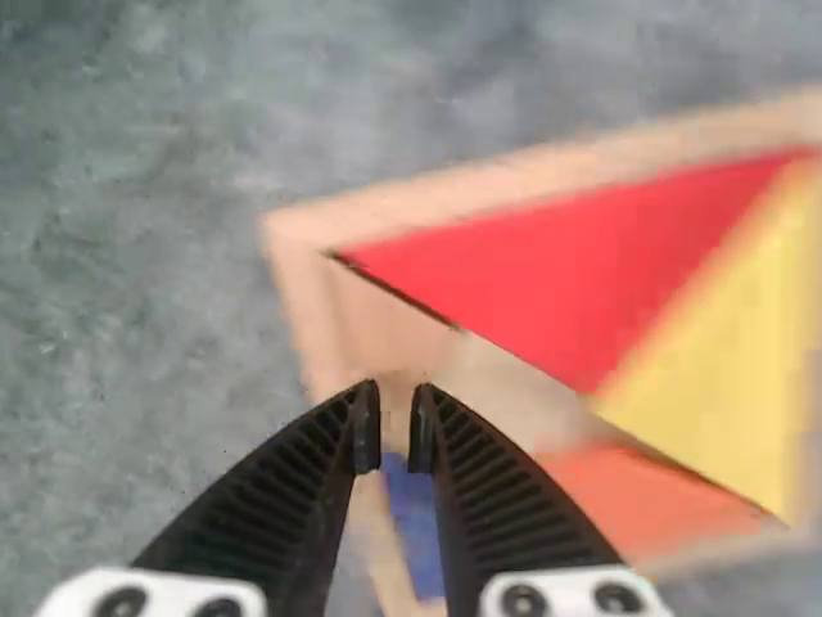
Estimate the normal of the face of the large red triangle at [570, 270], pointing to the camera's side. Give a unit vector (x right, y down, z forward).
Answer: x=0.07, y=0.31, z=-0.95
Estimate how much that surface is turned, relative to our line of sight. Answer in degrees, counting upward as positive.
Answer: -15
